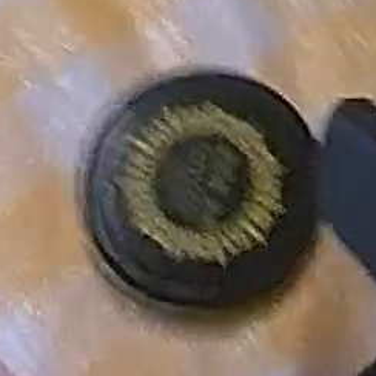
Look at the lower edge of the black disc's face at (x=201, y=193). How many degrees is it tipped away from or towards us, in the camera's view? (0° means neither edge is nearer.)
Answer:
Towards by 8°.
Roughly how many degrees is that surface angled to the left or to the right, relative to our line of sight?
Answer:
Right by 4°.
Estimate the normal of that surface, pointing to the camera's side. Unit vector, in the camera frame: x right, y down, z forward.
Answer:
(0.06, -0.14, -0.99)
